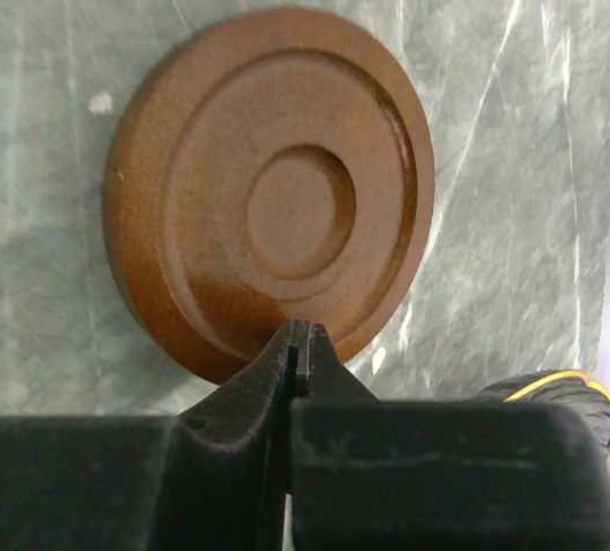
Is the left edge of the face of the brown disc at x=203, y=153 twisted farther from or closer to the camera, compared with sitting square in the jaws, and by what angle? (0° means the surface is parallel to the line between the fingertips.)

39° closer

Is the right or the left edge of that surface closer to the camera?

Left

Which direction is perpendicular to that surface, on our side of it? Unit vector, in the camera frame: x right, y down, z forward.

x=0.59, y=0.25, z=-0.77

